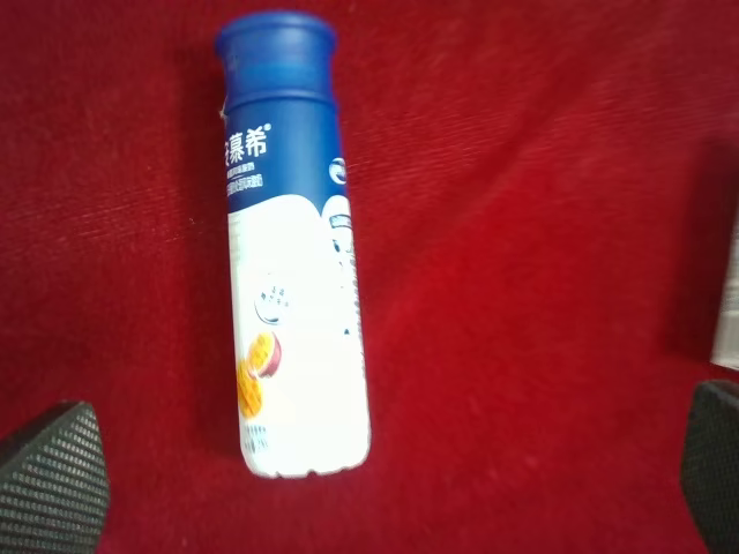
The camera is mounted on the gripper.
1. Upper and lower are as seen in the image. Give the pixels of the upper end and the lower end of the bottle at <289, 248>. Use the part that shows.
<272, 11> and <305, 475>
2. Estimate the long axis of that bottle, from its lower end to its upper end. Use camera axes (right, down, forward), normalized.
[-0.08, -0.99, 0.12]
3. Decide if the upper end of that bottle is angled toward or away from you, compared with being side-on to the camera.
Away from me
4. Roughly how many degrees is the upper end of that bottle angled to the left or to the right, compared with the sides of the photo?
To the left by 4°
